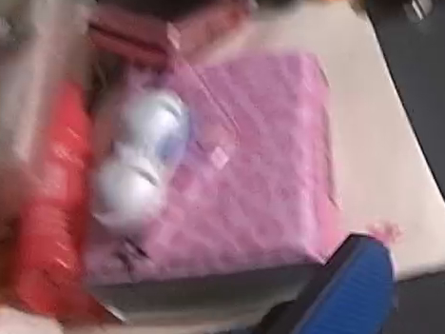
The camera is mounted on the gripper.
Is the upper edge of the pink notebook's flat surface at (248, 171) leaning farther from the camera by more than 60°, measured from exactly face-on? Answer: Nope
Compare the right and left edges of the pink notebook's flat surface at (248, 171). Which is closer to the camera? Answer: Right
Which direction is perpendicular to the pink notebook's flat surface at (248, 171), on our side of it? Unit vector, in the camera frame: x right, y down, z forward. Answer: [-0.24, -0.68, -0.69]
